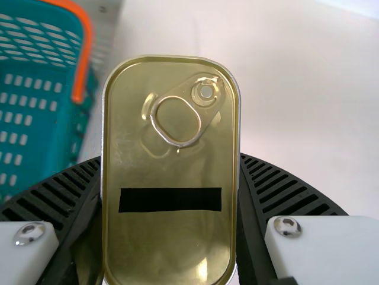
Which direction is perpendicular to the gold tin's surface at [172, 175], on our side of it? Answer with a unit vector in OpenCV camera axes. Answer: [0.09, -0.01, -1.00]
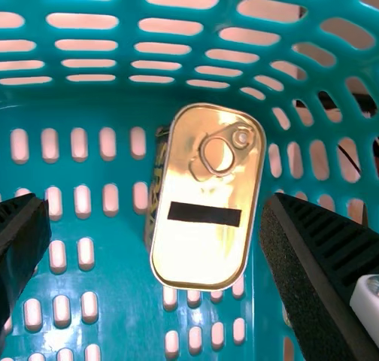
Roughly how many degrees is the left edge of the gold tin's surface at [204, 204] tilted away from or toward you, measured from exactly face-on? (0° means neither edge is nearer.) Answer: Toward me by 18 degrees.
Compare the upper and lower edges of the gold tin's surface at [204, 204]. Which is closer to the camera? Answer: The upper edge.
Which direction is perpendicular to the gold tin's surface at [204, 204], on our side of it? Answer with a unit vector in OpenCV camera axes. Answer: [0.26, 0.08, -0.96]
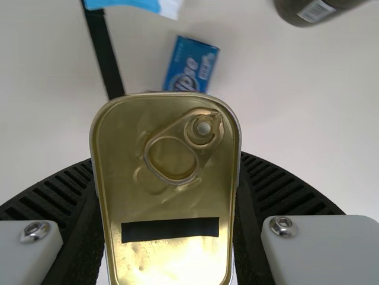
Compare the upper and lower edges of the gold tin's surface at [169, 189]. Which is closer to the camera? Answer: The upper edge.
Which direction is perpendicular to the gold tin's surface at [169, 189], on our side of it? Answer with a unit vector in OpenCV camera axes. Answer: [0.07, 0.20, -0.98]
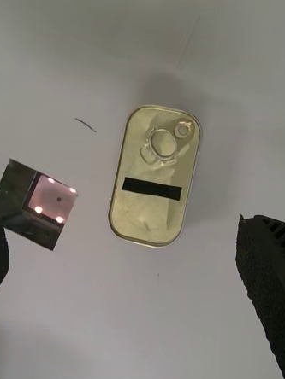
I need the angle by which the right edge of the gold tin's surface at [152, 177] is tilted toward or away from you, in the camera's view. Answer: Toward me by 3 degrees.
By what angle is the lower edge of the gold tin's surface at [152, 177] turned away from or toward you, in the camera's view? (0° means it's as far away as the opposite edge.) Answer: Toward me by 2 degrees.
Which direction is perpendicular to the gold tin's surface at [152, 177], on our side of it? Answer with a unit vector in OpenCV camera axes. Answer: [-0.08, 0.00, -1.00]
